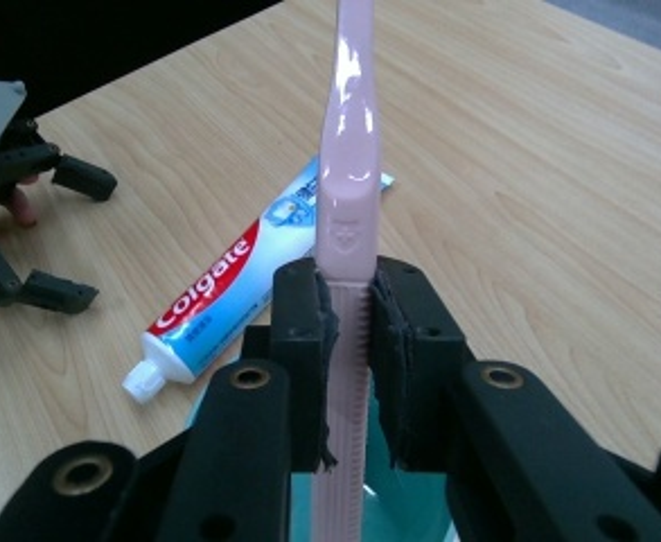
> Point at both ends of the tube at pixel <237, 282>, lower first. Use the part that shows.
<136, 400> and <333, 171>
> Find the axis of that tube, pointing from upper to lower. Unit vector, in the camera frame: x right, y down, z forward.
x=-0.52, y=0.69, z=-0.51
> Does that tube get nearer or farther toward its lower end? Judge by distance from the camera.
nearer
